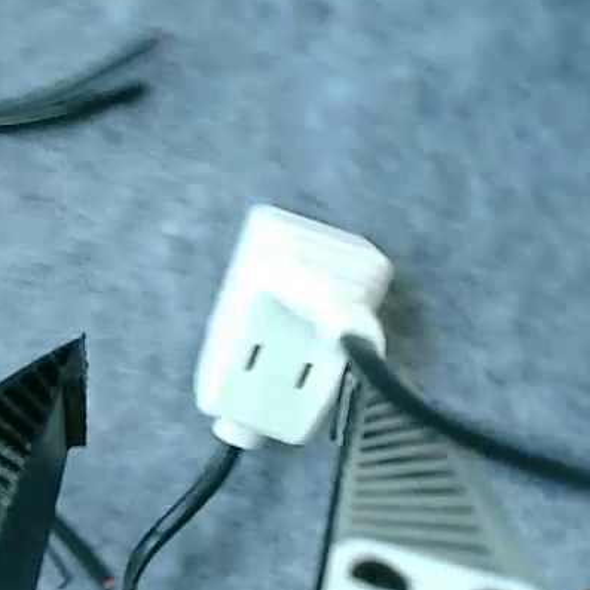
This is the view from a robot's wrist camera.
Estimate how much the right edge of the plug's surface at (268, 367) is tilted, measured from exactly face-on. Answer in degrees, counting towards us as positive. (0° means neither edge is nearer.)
7

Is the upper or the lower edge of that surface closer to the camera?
The upper edge

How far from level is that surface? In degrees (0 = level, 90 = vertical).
5 deg

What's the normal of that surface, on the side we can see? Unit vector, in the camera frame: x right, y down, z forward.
[-0.07, 0.30, -0.95]

